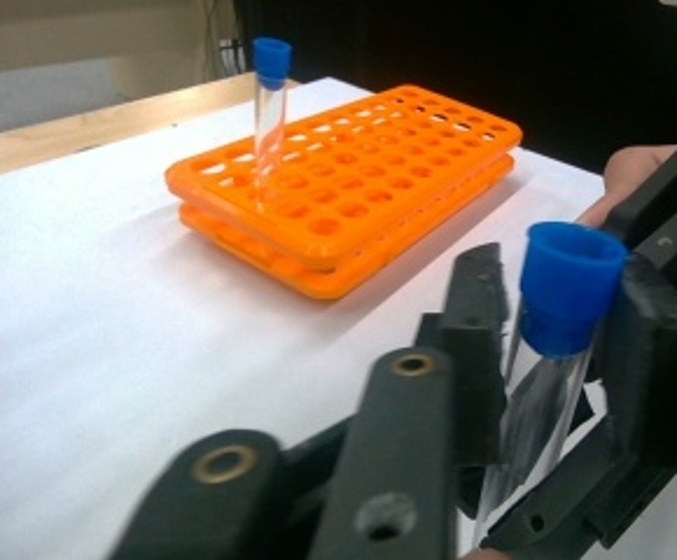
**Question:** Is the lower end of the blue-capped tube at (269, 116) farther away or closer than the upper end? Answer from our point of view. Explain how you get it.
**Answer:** Ends: lower (265, 188); upper (273, 38)
Axis, upper to lower (right, down, forward): x=-0.12, y=0.74, z=0.66
Result: farther away

